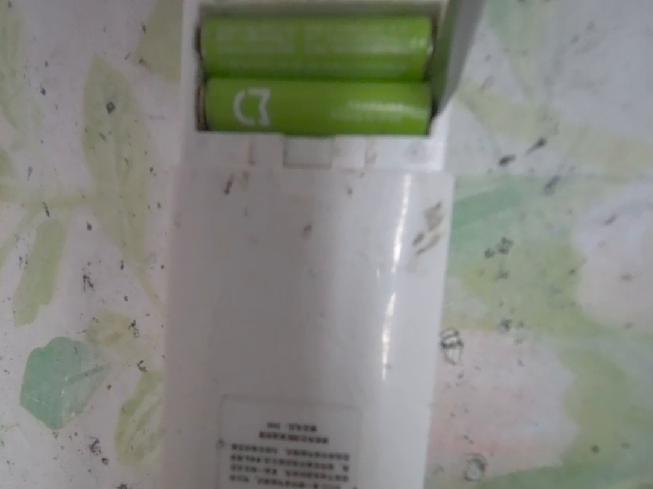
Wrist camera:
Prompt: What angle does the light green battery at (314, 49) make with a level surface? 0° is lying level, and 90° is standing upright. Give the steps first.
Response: Ends: right (431, 53); left (200, 44)
Axis, left to right (right, down, forward): (0.99, 0.10, -0.05)
Up: (-0.35, -0.10, -0.93)
Result: 18°.

